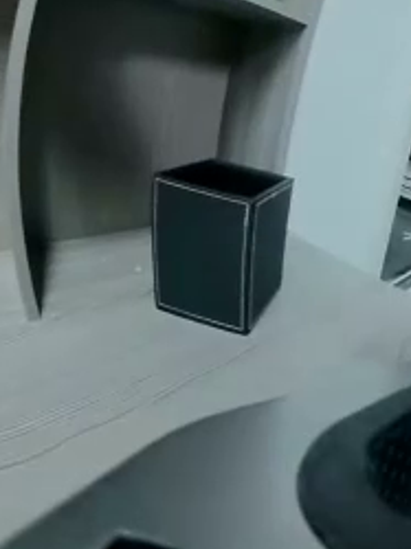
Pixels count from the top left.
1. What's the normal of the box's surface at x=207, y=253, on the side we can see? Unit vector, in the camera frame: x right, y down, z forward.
(-0.51, 0.44, -0.74)
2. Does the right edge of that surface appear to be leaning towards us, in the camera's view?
yes
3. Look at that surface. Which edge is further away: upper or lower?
lower
